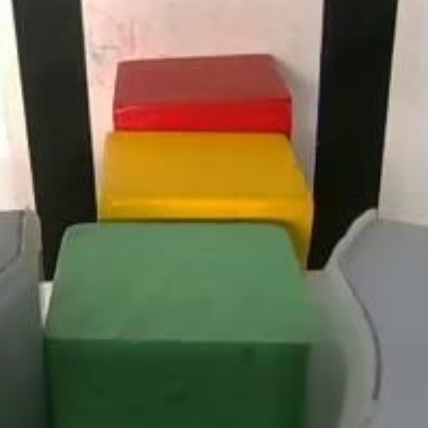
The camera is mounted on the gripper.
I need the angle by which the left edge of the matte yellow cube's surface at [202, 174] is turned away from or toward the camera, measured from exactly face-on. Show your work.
Normal (right, down, forward): x=0.03, y=-0.88, z=-0.47
Result: toward by 2 deg
